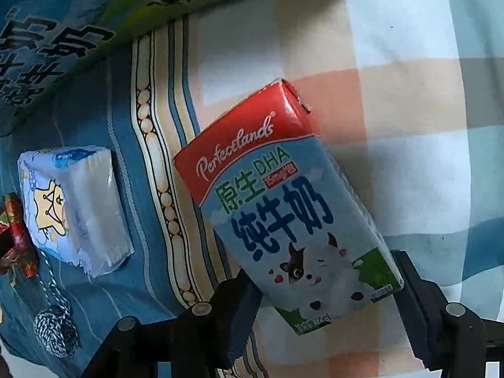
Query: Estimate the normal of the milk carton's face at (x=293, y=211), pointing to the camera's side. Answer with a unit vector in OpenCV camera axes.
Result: (-0.29, 0.23, -0.93)
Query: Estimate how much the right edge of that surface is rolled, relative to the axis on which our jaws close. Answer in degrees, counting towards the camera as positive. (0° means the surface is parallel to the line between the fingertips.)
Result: 2
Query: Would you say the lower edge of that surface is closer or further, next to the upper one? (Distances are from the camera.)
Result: further
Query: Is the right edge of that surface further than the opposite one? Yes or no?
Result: no
